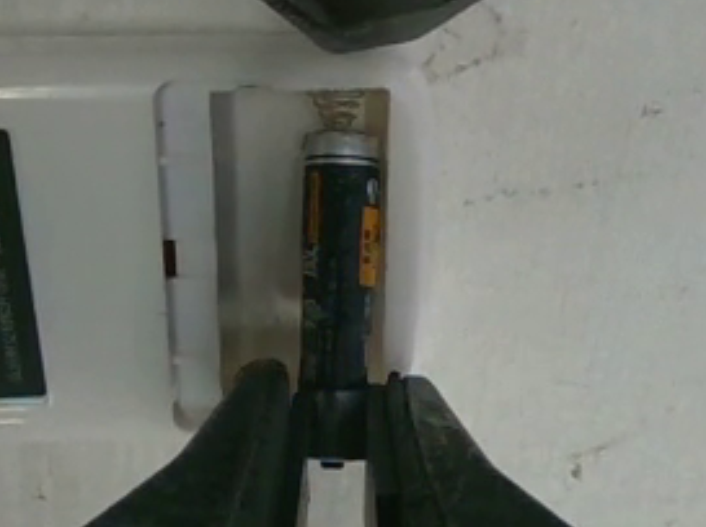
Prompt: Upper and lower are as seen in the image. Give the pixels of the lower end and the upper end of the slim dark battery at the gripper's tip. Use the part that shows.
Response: column 332, row 392 and column 347, row 134

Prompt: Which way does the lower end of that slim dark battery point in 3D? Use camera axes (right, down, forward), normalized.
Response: (-0.06, 1.00, 0.03)

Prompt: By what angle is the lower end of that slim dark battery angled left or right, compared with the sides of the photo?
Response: 3 degrees left

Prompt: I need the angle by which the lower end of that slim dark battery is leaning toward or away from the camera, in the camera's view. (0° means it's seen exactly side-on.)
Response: 2 degrees away

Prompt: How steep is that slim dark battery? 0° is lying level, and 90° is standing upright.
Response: 22 degrees

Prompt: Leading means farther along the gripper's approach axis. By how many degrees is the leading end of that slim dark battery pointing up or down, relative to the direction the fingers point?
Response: 41 degrees up

